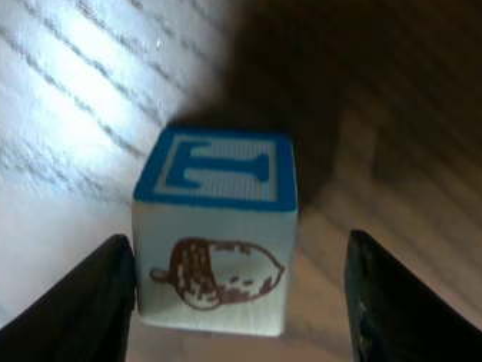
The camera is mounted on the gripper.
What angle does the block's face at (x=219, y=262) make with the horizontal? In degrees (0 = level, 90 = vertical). 2°
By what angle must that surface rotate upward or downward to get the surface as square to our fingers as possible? turn it down by 3°
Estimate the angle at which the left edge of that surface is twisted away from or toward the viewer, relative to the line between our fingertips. away by 4°
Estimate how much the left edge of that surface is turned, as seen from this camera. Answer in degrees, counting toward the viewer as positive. -7
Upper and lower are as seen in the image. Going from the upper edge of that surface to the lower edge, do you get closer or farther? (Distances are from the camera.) farther
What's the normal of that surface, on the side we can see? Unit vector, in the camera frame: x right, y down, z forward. x=-0.05, y=0.51, z=-0.86
